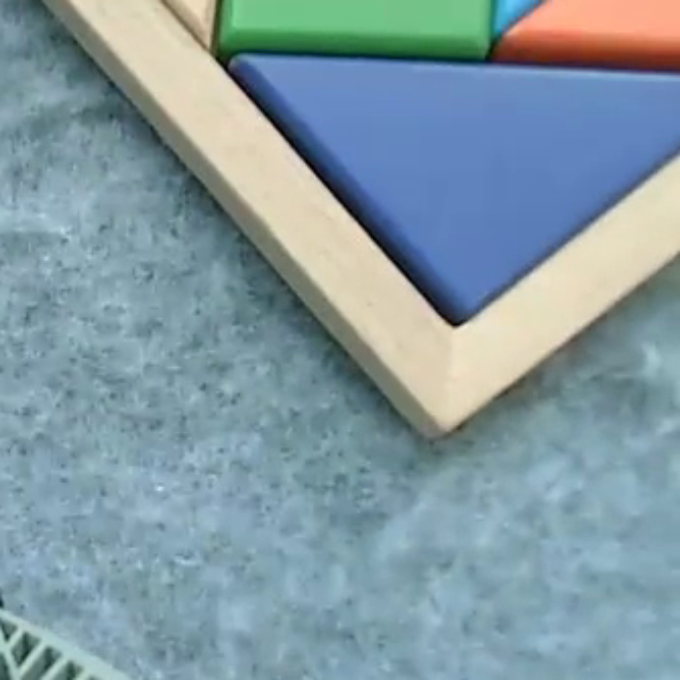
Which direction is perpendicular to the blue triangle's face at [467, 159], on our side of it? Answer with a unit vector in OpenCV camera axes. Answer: x=0.16, y=-0.17, z=-0.97
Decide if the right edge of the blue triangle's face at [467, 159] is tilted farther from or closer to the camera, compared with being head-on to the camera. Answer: Farther from the camera
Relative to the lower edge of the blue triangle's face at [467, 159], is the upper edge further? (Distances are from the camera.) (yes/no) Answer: Yes
